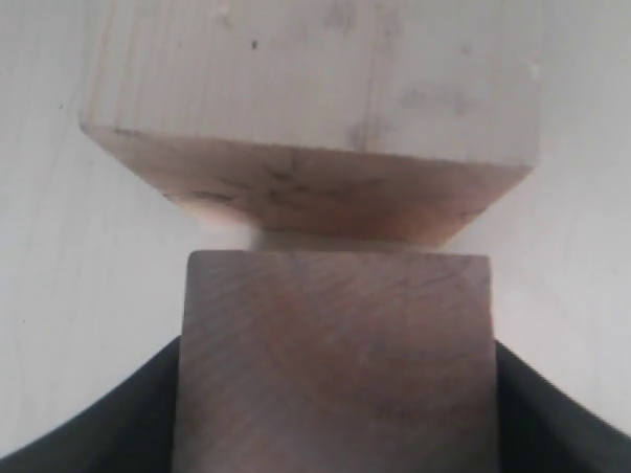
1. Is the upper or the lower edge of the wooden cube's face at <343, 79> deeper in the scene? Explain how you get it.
Normal (right, down, forward): (-0.04, -0.14, -0.99)
Result: Upper.
